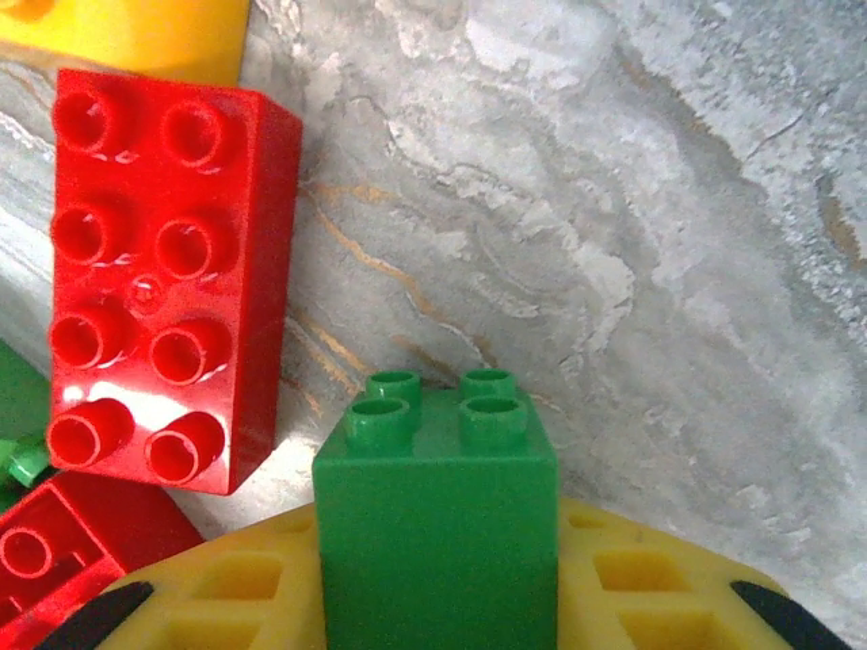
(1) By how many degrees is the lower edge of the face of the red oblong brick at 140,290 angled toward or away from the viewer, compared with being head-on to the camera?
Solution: 6° away from the viewer
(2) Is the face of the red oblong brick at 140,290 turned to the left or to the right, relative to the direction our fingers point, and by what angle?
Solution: 4° to the left
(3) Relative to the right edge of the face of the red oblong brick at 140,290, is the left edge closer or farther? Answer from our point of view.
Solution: farther
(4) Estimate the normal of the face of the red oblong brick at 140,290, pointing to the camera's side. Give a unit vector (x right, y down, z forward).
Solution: (-0.07, 0.15, -0.99)
